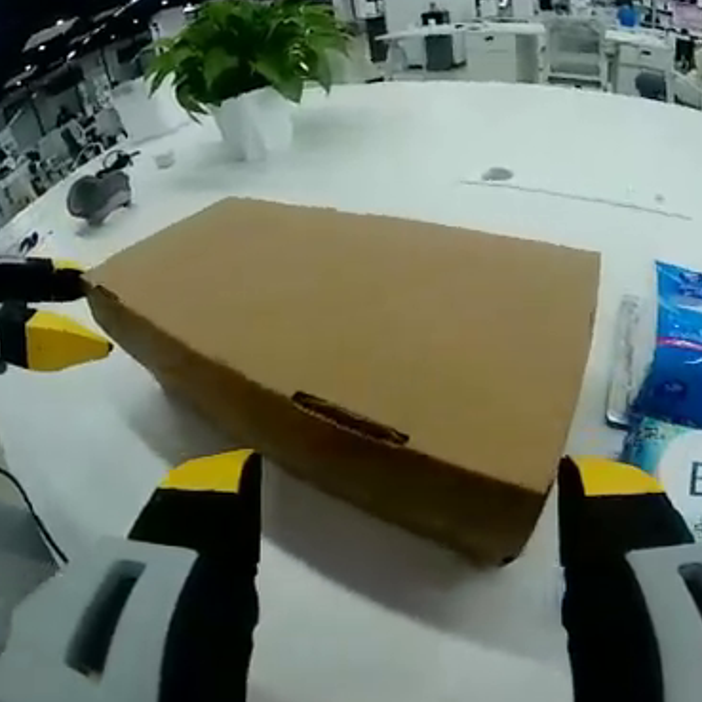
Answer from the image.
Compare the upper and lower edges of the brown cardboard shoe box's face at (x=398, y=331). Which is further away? The upper edge
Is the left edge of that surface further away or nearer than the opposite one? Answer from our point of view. Further away
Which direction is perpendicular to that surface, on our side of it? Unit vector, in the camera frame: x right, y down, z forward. (-0.17, -0.75, -0.64)
